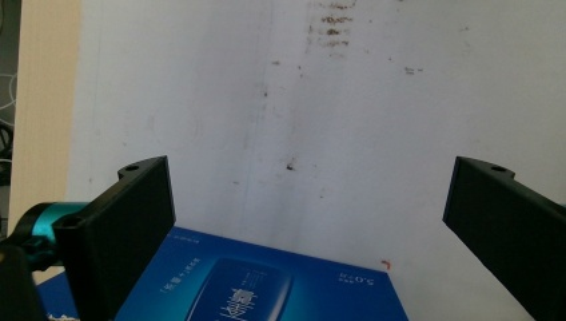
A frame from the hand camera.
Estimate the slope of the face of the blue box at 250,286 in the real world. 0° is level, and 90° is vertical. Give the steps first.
Normal (right, down, forward): x=0.18, y=-0.98, z=-0.11
Up: x=-0.12, y=0.10, z=-0.99
Result: 90°

